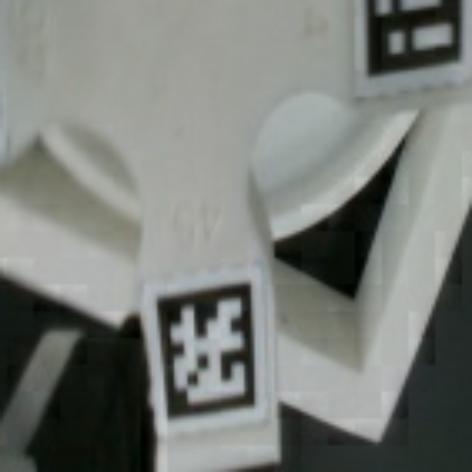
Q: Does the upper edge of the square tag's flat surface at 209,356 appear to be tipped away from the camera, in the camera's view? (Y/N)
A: N
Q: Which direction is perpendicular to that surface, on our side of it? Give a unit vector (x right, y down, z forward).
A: x=-0.02, y=0.56, z=-0.83
